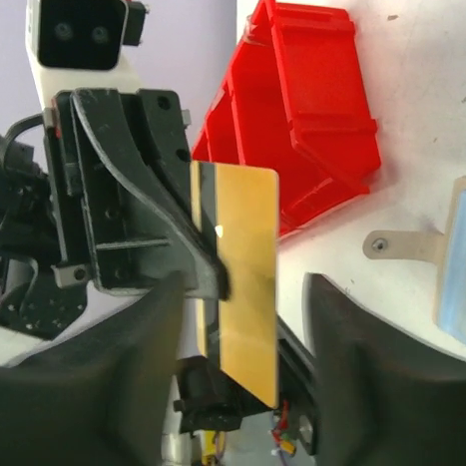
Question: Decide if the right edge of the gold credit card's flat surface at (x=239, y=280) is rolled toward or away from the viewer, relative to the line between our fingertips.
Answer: toward the viewer

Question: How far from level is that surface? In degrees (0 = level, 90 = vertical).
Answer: 21 degrees

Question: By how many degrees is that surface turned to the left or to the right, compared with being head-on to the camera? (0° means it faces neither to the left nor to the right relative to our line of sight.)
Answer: 54 degrees to the left

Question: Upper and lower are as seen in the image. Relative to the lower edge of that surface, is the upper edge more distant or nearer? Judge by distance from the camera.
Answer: nearer

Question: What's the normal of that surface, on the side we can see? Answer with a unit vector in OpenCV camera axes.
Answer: (-0.81, 0.12, -0.58)

